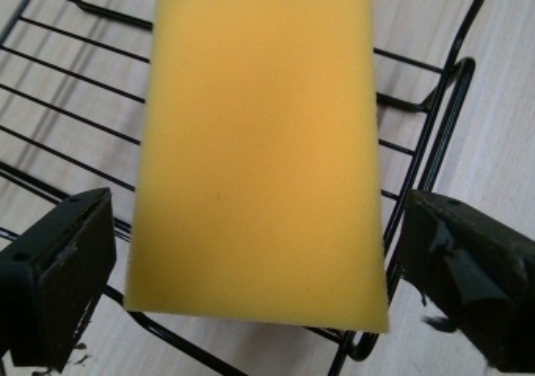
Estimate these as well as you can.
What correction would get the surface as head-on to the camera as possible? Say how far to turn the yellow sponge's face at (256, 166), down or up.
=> Turn it down by 14 deg.
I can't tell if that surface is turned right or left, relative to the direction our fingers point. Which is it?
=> Left.
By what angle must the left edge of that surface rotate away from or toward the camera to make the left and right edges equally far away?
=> Turn it toward the camera by 3 deg.
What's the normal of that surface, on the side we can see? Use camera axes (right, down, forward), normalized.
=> [-0.01, -0.19, -0.98]
